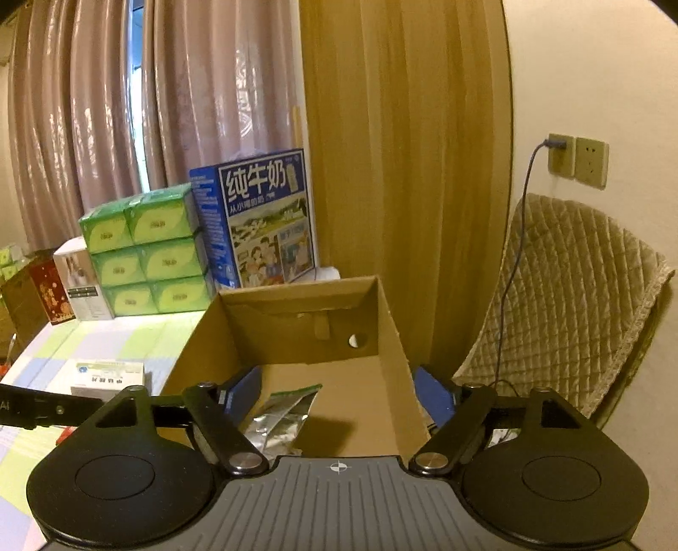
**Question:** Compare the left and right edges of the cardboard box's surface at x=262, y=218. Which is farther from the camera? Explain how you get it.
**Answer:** Normal (right, down, forward): [0.82, 0.20, -0.54]
Result: the right edge

